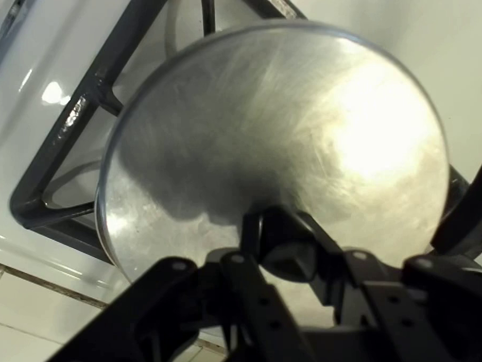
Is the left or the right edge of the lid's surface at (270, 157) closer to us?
left
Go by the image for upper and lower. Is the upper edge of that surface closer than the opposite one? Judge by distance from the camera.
yes
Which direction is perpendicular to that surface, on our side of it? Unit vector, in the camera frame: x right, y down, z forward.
[0.13, 0.35, -0.93]
